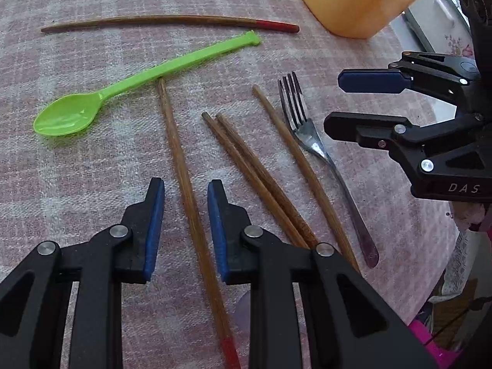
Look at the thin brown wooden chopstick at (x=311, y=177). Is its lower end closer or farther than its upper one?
farther
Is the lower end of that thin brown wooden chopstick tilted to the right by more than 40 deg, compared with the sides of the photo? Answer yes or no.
no
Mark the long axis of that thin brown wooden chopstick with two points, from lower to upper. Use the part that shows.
(x=356, y=274) and (x=253, y=85)
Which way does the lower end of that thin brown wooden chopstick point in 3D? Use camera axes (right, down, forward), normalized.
x=0.51, y=0.86, z=0.10
